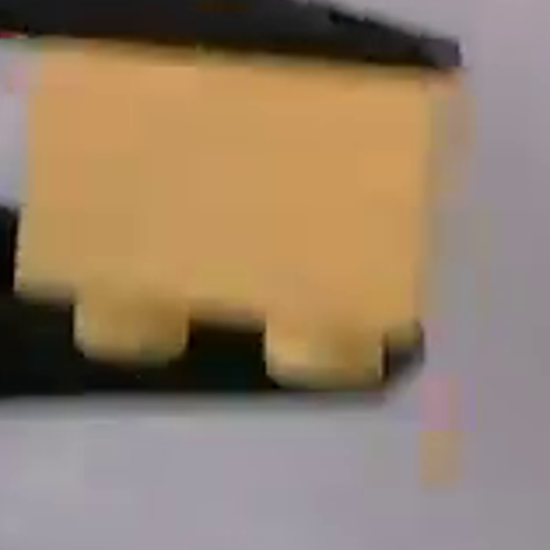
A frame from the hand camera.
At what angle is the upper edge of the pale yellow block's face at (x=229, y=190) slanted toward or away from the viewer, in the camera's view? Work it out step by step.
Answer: Normal (right, down, forward): [-0.18, 0.10, -0.98]
Result: 2° toward the viewer.
